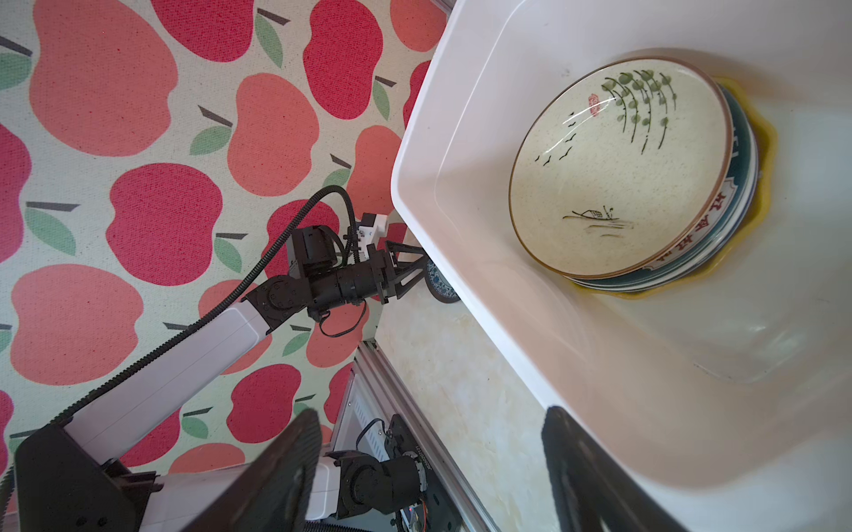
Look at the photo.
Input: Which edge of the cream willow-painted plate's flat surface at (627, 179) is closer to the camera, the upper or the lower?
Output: Lower.
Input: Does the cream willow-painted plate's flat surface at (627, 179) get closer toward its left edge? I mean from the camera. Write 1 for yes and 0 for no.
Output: 0
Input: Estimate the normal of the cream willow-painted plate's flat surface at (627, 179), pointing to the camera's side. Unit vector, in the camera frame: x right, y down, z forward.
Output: [-0.80, -0.13, -0.58]
